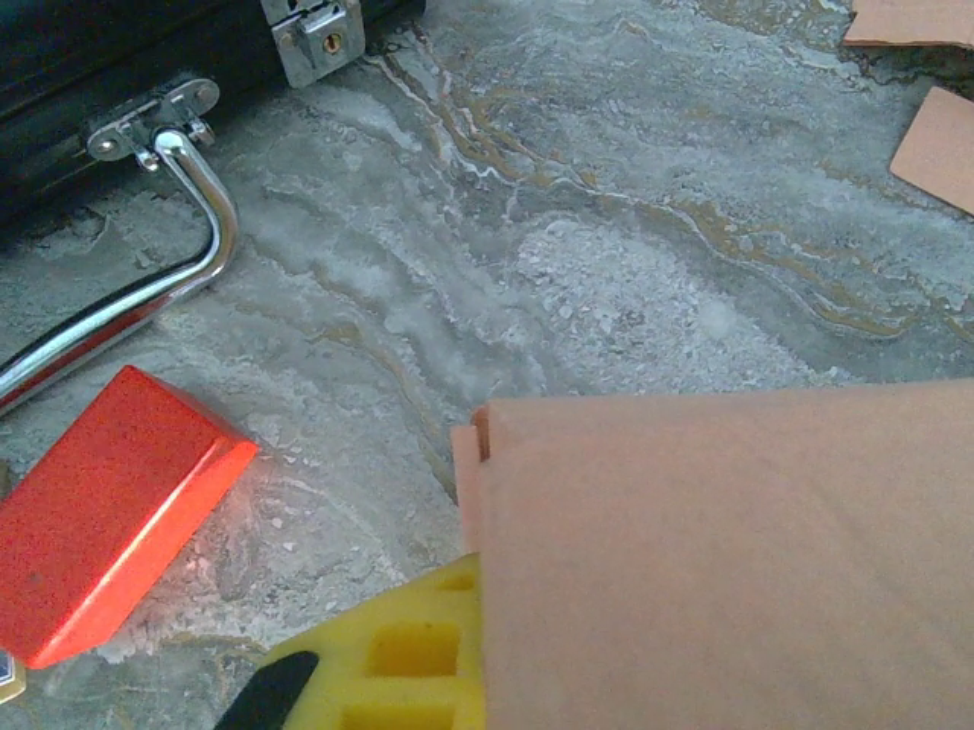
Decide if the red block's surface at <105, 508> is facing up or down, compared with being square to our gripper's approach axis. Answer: up
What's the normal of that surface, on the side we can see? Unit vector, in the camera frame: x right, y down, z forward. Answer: x=0.10, y=-0.23, z=-0.97
